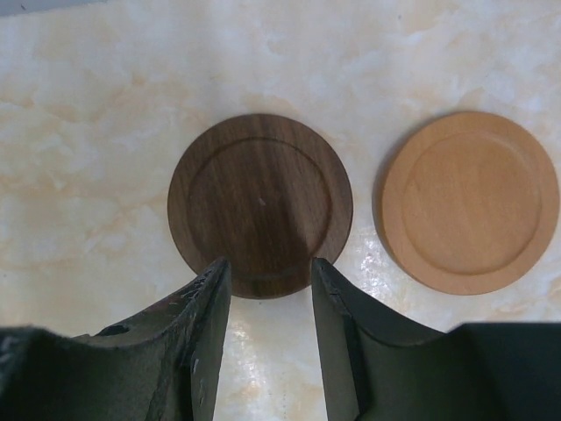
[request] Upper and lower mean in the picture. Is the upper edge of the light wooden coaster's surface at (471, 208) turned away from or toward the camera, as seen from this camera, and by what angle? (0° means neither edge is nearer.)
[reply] 3 deg toward
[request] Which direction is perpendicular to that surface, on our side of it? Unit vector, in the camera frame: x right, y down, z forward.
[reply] x=0.01, y=0.05, z=-1.00
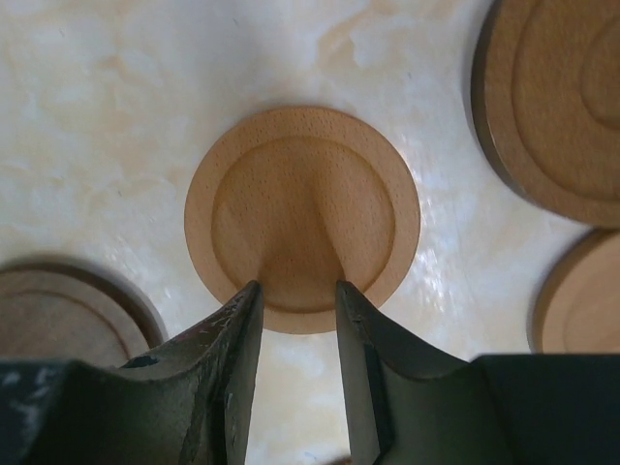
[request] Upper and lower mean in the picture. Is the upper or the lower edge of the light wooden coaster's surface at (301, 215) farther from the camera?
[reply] Lower
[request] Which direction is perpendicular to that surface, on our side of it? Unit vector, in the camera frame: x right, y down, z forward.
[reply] x=0.00, y=0.29, z=-0.96
